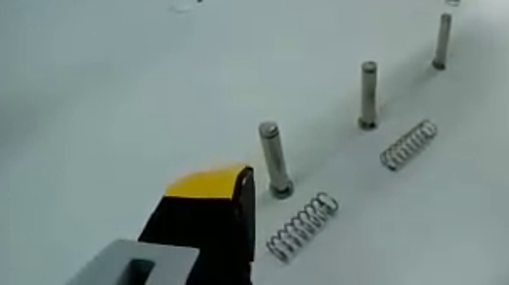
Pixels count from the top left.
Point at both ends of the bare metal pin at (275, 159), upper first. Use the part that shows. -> (266, 121) and (284, 198)
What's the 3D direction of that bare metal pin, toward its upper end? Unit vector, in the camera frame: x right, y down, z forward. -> x=-0.15, y=-0.67, z=-0.73
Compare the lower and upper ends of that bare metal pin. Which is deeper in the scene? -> lower
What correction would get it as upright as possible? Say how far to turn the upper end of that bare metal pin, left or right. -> 0°
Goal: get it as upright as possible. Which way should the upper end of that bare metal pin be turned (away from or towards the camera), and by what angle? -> turn it 4° away from the camera
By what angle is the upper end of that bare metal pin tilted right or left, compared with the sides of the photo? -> 13° left
